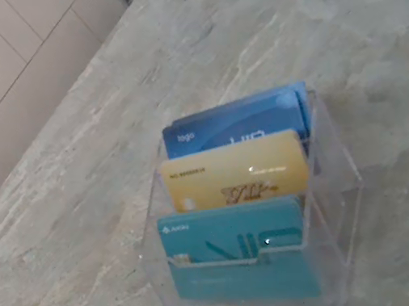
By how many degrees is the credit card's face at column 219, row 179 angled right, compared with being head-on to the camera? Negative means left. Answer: -26
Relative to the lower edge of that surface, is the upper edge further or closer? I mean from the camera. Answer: Closer
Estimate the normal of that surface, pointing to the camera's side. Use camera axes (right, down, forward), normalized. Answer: x=-0.44, y=0.22, z=-0.87
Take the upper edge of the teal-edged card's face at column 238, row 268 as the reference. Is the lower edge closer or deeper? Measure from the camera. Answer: Deeper
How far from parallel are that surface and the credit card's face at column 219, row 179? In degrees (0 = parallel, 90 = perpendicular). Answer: 7 degrees
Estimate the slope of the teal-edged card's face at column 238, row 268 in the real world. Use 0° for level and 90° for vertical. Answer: 47 degrees
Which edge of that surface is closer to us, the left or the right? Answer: The right edge
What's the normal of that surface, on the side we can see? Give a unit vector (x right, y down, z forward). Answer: x=-0.52, y=0.12, z=-0.84
